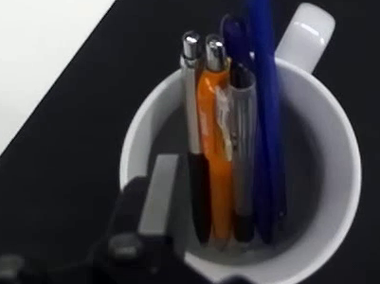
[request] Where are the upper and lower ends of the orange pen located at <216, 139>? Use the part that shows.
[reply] <208, 35> and <224, 245>
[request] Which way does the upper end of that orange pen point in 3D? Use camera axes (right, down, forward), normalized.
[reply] [-0.08, -0.77, -0.63]
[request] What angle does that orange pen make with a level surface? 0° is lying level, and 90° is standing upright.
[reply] 44°
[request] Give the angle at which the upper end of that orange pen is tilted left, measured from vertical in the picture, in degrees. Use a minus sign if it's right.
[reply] 4
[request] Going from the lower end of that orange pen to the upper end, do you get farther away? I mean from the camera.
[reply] Nope
